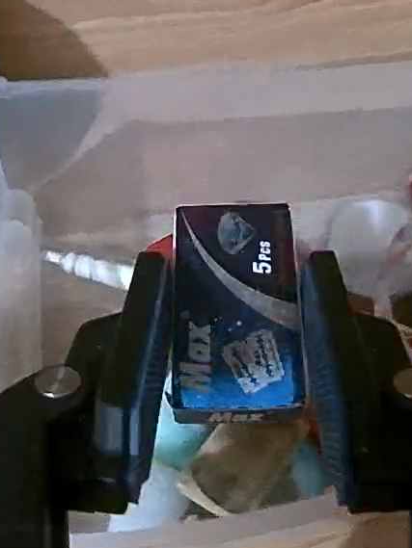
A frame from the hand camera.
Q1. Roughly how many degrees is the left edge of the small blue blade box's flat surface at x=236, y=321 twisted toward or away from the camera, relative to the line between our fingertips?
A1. 1° toward

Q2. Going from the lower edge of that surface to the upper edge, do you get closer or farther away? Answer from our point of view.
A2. farther away

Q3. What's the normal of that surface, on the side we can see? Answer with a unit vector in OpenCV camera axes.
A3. [-0.02, -0.37, -0.93]

